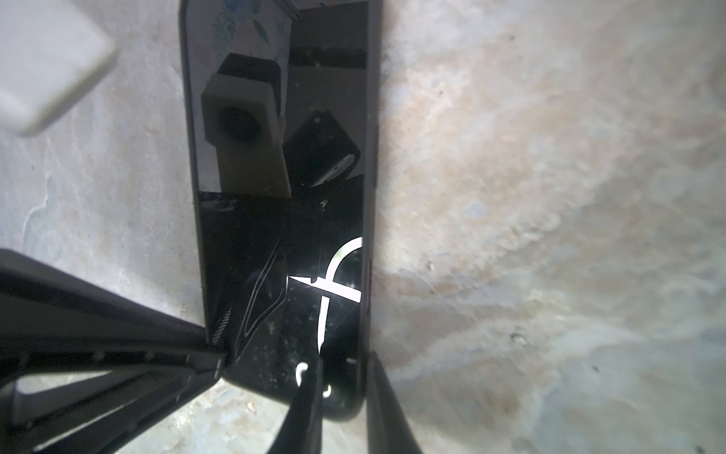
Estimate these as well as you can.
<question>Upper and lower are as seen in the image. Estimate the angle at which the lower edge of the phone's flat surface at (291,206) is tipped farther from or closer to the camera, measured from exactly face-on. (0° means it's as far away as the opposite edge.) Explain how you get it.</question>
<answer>Normal (right, down, forward): x=-0.21, y=0.15, z=-0.97
Result: 5 deg farther from the camera</answer>
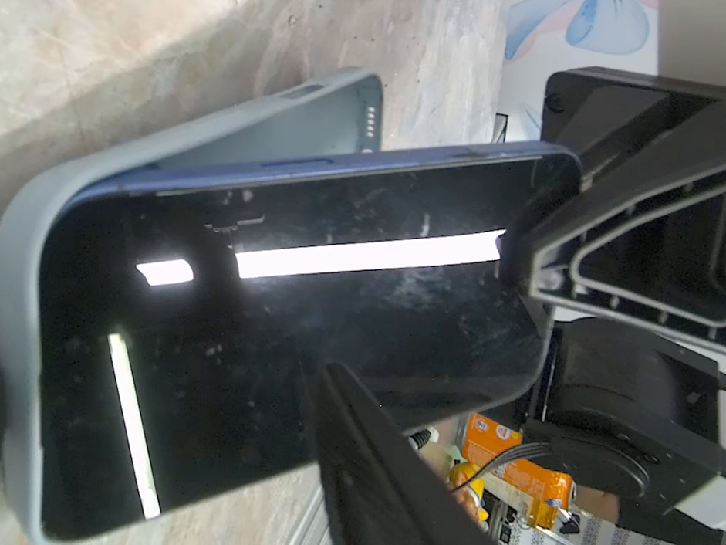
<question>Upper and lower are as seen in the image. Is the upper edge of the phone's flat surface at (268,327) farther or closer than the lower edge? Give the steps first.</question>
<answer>Normal (right, down, forward): x=0.67, y=0.40, z=-0.63
Result: closer</answer>
